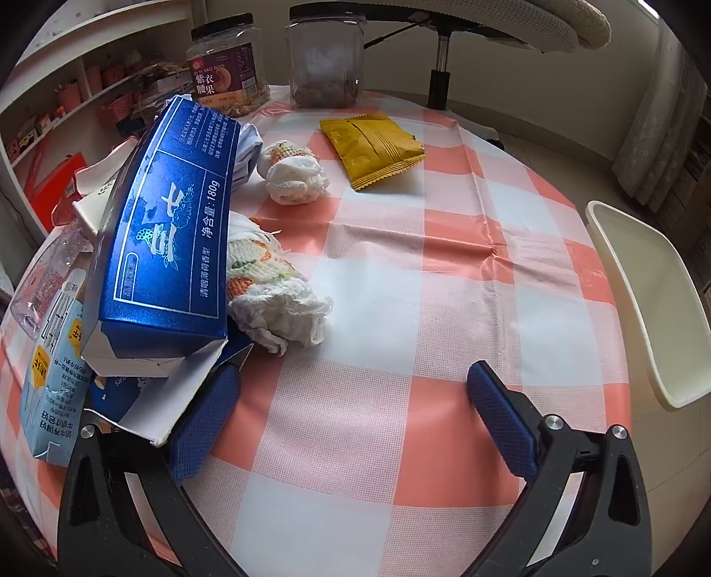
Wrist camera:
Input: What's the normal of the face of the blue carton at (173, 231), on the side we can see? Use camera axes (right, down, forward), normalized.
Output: x=0.80, y=-0.36, z=-0.48
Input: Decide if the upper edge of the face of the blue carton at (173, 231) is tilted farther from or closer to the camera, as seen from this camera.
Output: Farther.
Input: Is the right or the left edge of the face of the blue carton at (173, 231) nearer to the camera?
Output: Left.
